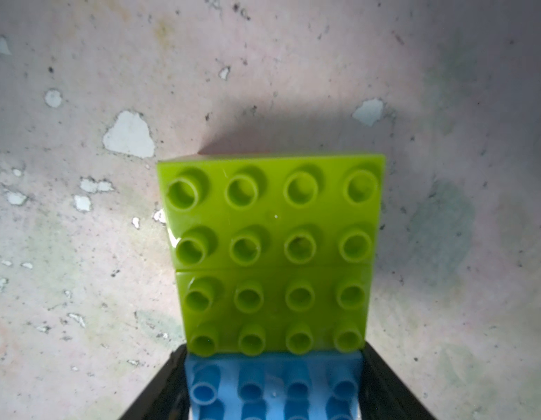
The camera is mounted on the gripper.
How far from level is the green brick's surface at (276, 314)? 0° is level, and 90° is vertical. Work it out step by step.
Normal (right, down, forward): [0.02, 0.28, -0.96]
Up: [0.01, 0.27, -0.96]
Result: 1°
